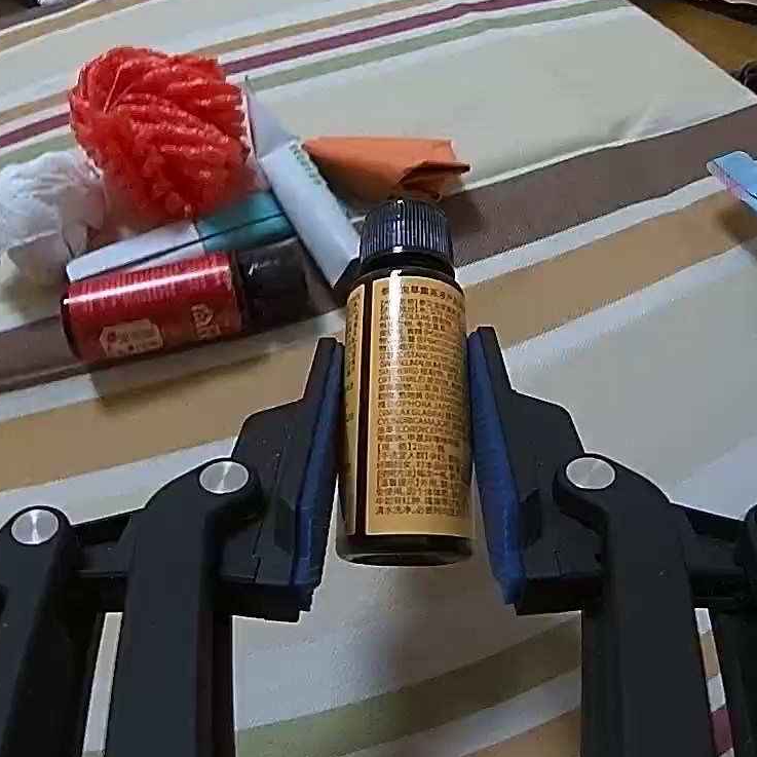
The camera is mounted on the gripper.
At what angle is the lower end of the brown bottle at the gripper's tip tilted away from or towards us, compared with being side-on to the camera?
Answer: Towards by 24 degrees.
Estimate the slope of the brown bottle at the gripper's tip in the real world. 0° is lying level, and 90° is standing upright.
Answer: 8 degrees.
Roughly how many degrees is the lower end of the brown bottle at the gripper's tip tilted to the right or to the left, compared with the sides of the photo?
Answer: 0 degrees.
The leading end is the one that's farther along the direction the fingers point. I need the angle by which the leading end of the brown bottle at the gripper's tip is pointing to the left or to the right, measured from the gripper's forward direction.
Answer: Right by 1 degree.
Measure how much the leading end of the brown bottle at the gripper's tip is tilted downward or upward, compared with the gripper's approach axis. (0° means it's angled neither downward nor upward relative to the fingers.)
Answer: Up by 36 degrees.
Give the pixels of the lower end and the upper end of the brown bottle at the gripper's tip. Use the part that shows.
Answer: <403, 564> and <406, 200>
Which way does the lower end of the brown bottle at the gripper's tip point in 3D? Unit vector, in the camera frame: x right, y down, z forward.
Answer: [-0.03, 0.93, -0.37]
